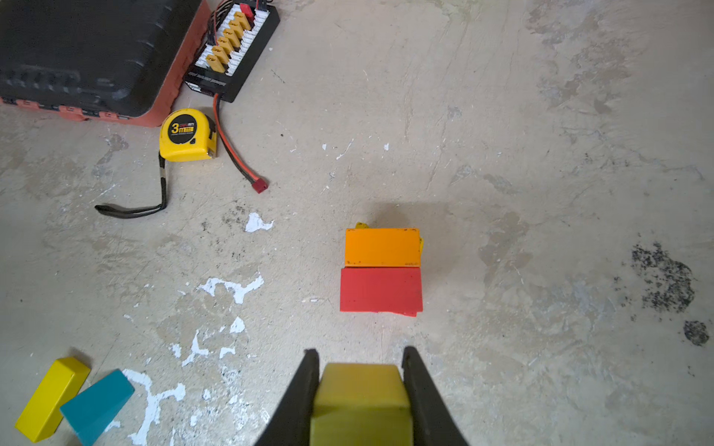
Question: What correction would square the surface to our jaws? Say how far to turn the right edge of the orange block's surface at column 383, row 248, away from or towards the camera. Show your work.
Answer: Normal (right, down, forward): [-0.10, -0.32, -0.94]
Line between the fingertips: [1.00, 0.00, 0.01]
Result: Turn it 7 degrees away from the camera.

